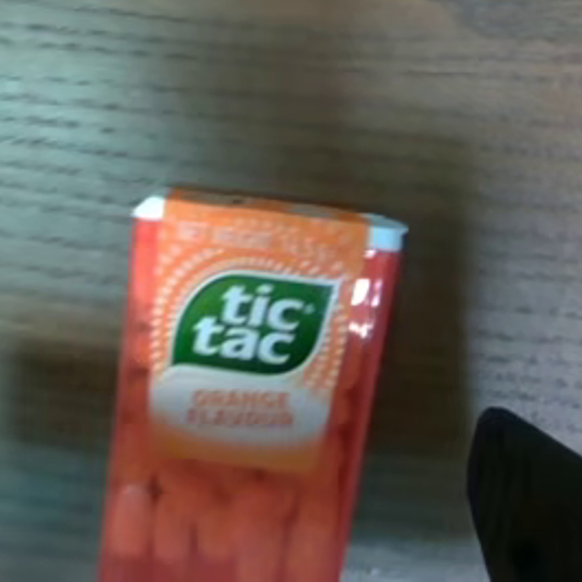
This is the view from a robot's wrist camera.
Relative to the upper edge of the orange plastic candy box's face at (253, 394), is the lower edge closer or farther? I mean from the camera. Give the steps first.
Normal (right, down, forward): (0.08, 0.26, -0.96)
Result: farther
